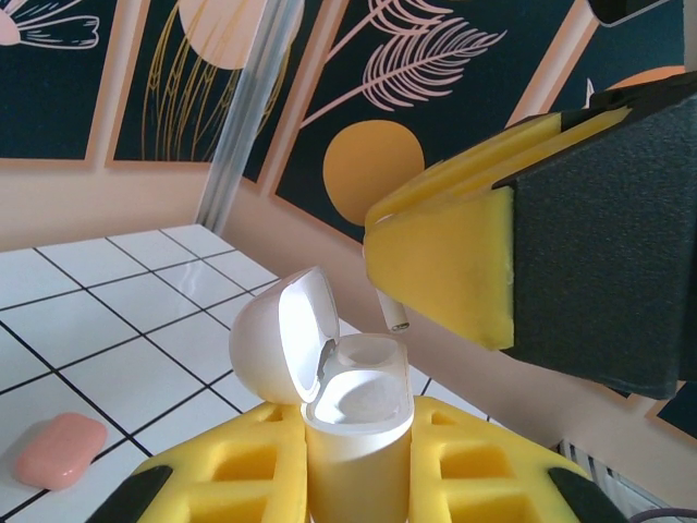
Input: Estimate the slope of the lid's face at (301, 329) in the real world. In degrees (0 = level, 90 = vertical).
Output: 49 deg
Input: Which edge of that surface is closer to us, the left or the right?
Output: Left
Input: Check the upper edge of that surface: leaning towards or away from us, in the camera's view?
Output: Away
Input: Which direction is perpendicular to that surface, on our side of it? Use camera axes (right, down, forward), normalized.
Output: [0.95, -0.25, -0.17]
